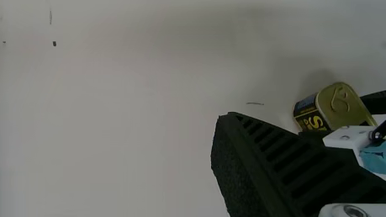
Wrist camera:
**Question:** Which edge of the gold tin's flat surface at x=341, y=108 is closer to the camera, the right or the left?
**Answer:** The left edge.

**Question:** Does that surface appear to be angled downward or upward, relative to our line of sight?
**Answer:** Upward.

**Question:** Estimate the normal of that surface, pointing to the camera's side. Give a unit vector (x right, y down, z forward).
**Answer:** x=0.14, y=-0.28, z=-0.95

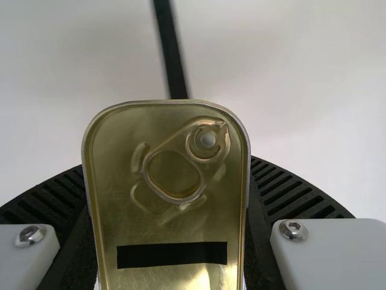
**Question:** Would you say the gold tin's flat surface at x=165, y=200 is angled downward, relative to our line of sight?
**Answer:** Yes.

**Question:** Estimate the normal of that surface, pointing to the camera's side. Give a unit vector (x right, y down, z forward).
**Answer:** x=0.04, y=0.16, z=-0.99

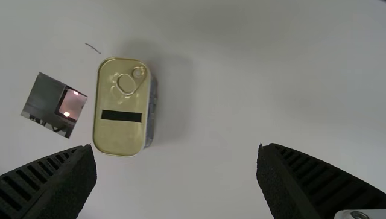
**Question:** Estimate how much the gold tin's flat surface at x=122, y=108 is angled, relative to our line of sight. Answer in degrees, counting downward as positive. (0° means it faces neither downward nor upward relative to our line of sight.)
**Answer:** -6

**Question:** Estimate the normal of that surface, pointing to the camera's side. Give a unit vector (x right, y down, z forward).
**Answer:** x=-0.04, y=-0.10, z=-0.99

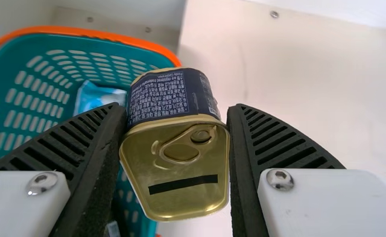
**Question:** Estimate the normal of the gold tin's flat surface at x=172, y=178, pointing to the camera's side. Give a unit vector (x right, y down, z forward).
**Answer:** x=0.09, y=0.54, z=-0.83

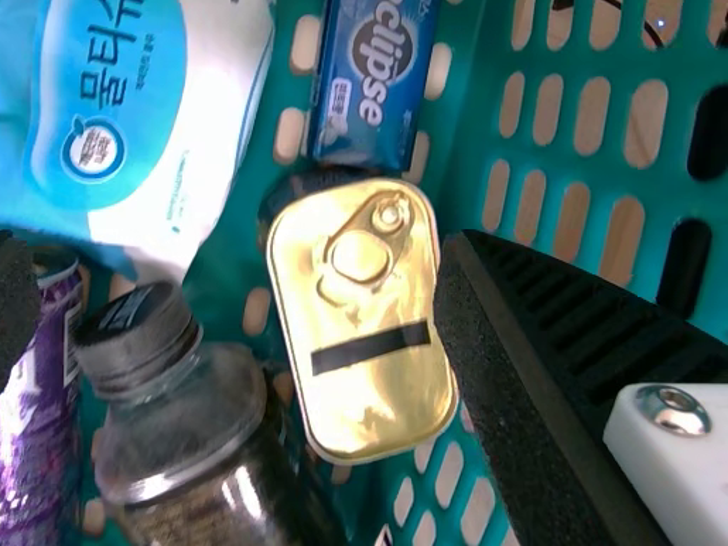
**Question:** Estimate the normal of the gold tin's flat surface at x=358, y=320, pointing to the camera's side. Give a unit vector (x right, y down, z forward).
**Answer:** x=0.30, y=0.35, z=-0.89

